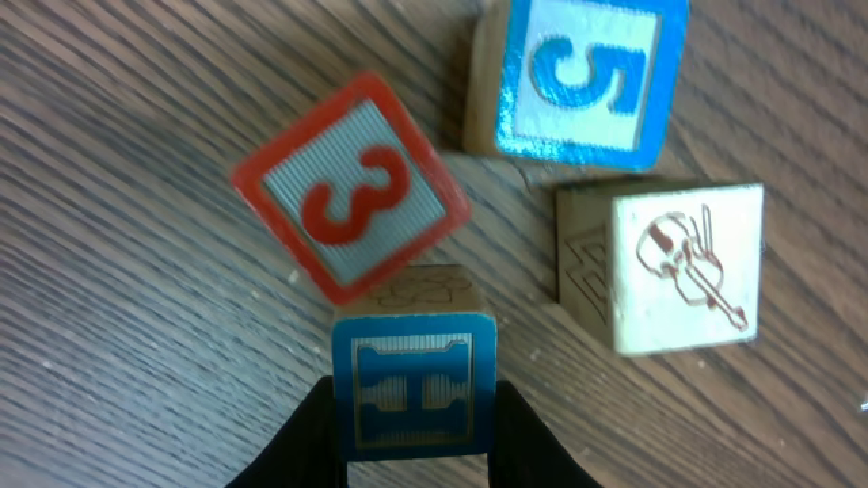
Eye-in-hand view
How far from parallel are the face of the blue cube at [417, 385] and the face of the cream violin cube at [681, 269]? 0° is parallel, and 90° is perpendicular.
3 deg
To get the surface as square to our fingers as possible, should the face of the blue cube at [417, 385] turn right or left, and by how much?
Turn it 5 deg left
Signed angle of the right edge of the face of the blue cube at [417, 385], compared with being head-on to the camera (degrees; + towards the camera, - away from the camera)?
-4
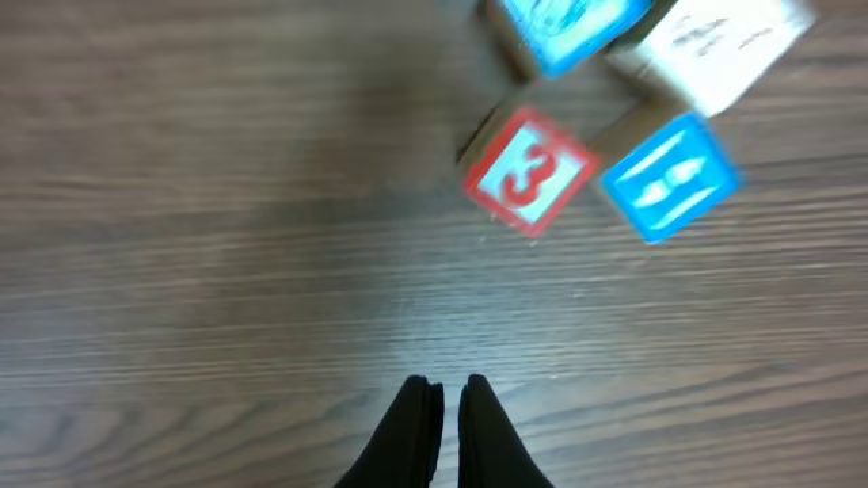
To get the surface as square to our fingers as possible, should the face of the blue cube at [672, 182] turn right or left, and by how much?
Turn it 2 deg right
